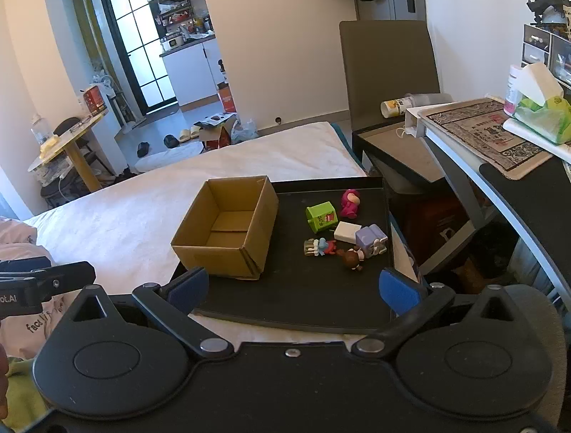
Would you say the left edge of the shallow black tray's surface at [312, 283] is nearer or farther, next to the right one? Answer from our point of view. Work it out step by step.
Normal (right, down, forward): [-0.20, -0.70, -0.69]
Result: Farther.
